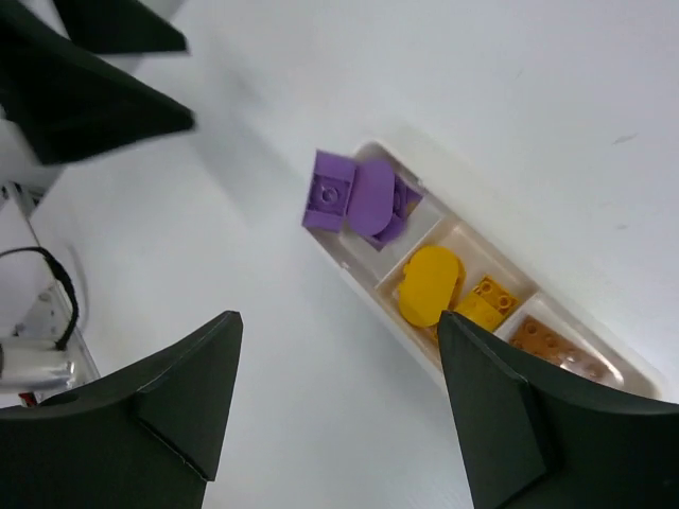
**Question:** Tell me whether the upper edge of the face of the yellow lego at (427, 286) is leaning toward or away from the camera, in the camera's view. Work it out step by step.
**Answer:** Normal (right, down, forward): x=-0.29, y=-0.22, z=-0.93
Result: away

